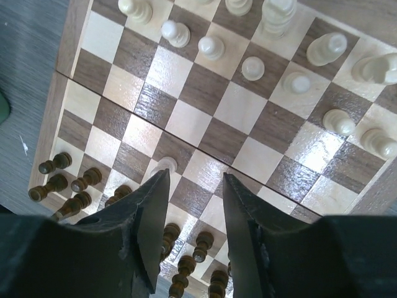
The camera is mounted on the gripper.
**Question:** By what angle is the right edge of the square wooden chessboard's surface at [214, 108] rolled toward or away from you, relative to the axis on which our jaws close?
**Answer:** 14 degrees toward me

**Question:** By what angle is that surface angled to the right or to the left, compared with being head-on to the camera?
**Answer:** 10 degrees to the left

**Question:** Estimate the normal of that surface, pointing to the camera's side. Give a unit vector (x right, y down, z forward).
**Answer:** (-0.24, 0.27, -0.93)

